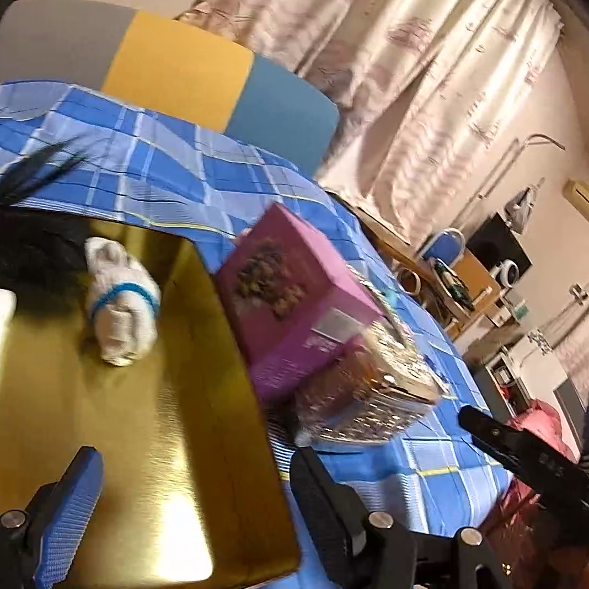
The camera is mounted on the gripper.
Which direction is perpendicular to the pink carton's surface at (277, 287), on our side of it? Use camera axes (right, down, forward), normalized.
x=-0.65, y=-0.31, z=-0.70
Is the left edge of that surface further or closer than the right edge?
Further
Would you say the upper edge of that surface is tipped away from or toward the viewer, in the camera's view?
Away
